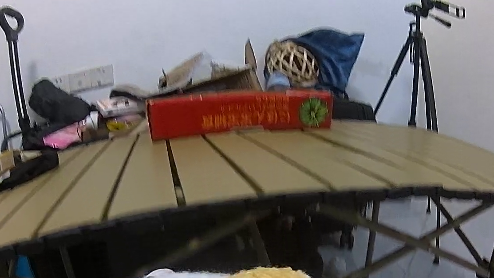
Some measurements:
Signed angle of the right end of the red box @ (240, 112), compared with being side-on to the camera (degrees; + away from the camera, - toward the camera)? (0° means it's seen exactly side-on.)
14
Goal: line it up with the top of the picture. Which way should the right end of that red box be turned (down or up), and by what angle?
turn it 3° down
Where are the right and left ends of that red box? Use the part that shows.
(332, 112) and (148, 122)
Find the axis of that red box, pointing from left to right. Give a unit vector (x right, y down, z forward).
[0.97, -0.07, 0.24]
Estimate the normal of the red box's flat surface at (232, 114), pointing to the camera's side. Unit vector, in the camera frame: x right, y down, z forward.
[0.25, 0.19, -0.95]
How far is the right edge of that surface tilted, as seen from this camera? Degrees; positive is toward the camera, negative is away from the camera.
-13
